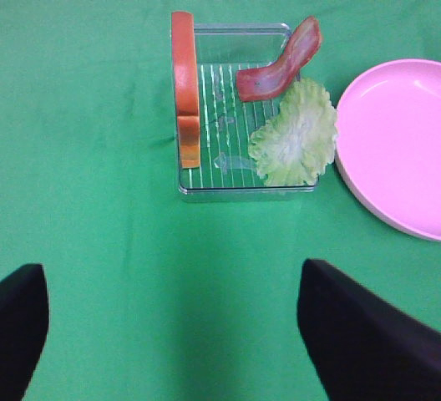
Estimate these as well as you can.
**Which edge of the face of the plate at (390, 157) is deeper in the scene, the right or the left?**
right

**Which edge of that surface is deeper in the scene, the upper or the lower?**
upper

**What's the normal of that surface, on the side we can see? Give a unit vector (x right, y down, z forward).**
x=0.21, y=-0.31, z=-0.93

